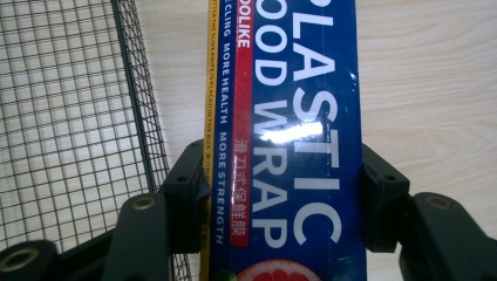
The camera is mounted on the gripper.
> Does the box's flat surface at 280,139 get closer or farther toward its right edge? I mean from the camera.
Farther
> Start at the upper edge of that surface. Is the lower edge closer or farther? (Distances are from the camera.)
Closer
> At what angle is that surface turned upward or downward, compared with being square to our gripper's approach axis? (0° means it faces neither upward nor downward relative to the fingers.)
Up by 27°
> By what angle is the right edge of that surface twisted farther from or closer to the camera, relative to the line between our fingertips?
Farther by 8°
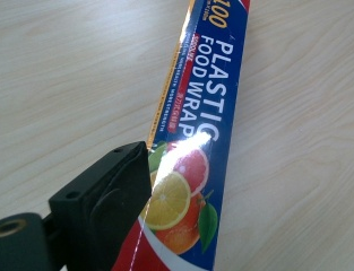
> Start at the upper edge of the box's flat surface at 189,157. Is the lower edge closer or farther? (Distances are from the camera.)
Closer
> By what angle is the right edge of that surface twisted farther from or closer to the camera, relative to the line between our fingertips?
Farther by 15°
